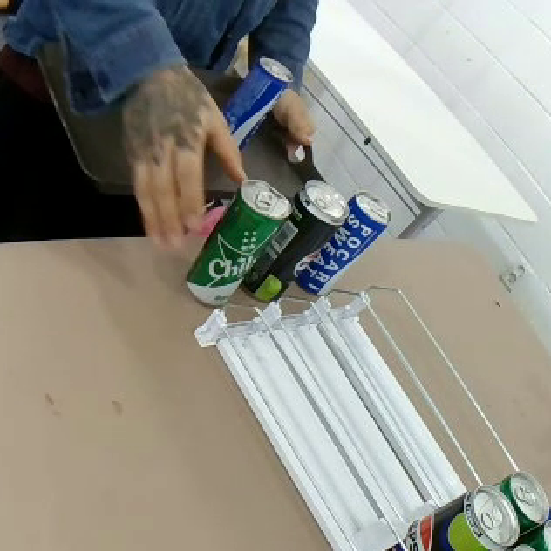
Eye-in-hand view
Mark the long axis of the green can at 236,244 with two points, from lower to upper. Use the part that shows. 199,300 and 274,189
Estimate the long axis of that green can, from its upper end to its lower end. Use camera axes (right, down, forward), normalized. (-0.50, 0.66, 0.57)
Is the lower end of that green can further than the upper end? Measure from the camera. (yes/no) Yes.
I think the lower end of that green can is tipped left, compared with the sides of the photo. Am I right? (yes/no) Yes.
